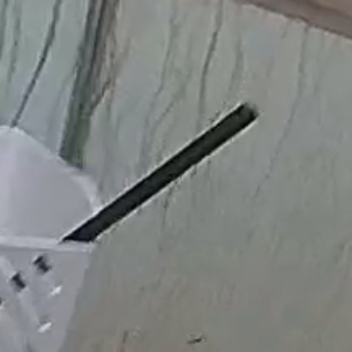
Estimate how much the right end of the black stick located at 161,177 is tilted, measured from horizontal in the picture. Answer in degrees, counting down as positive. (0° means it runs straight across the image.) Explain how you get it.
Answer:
Ends: right 254,108; left 66,246
Result: -36
